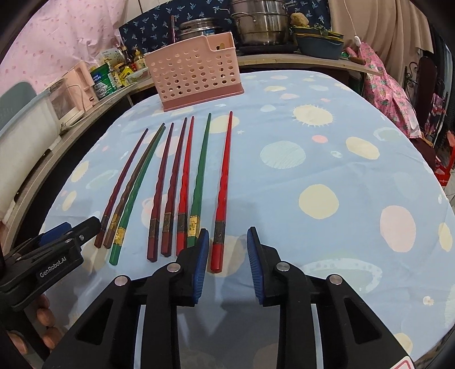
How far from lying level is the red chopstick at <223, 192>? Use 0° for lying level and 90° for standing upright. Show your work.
Ends: lower <216, 273>; upper <231, 111>
Axis, upper to lower (right, down, forward): (-0.06, 0.74, -0.67)
Up: (-0.20, -0.66, -0.72)
Result: 0°

